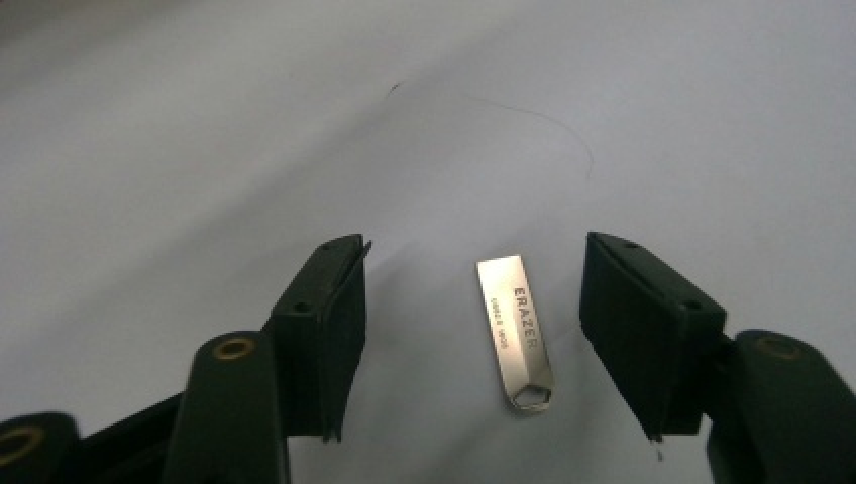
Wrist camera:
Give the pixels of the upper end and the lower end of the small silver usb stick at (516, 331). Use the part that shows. (498, 257) and (535, 411)
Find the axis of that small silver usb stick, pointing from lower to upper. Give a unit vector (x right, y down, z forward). [-0.18, -0.93, 0.34]
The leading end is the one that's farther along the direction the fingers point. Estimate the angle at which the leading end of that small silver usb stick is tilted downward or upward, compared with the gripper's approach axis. upward by 53°
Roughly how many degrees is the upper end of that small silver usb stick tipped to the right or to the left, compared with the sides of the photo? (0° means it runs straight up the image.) to the left by 14°
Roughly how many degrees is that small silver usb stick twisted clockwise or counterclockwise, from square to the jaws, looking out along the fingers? counterclockwise by 13°
